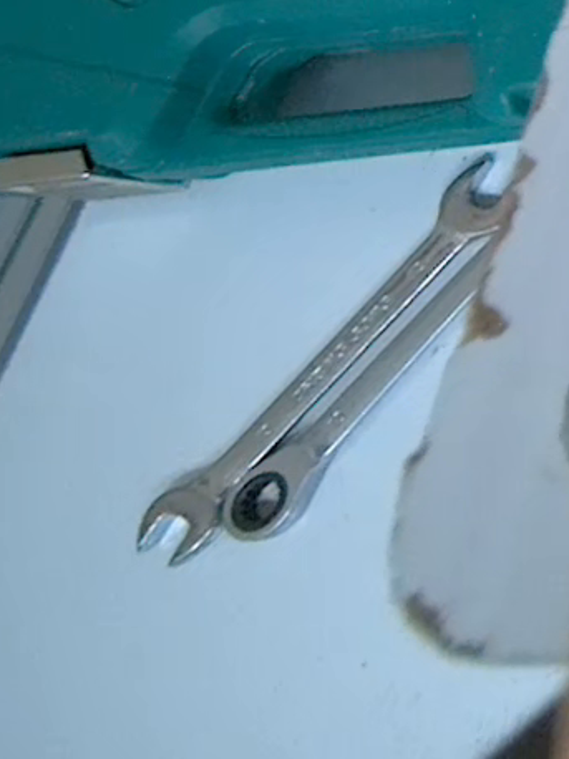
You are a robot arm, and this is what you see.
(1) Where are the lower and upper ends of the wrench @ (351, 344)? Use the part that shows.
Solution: (149, 555) and (512, 174)
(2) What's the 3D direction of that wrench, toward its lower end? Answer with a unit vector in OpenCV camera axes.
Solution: (-0.59, 0.73, 0.36)
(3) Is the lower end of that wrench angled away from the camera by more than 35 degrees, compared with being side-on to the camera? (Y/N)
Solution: N
